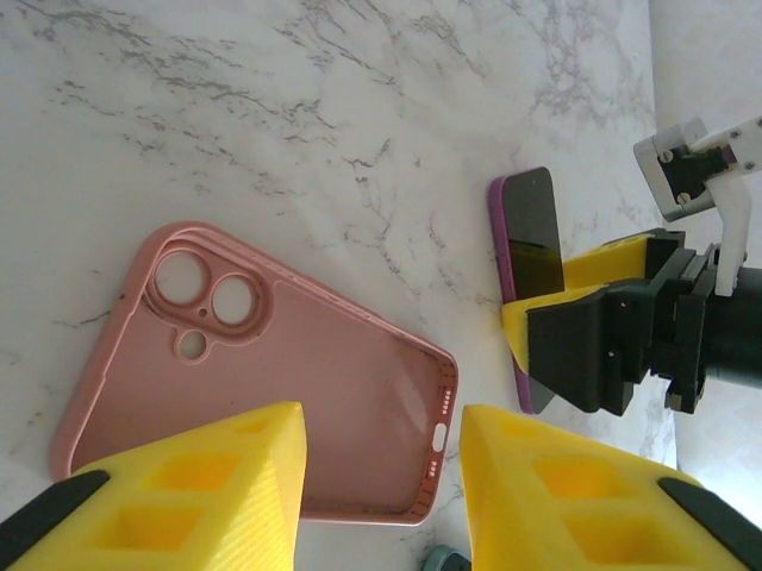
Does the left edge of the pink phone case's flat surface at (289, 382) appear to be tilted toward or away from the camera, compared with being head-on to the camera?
Toward
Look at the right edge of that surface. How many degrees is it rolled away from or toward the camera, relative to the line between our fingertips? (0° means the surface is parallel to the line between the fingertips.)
Away by 49 degrees
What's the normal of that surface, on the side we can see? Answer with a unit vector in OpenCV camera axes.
x=0.74, y=-0.02, z=-0.67
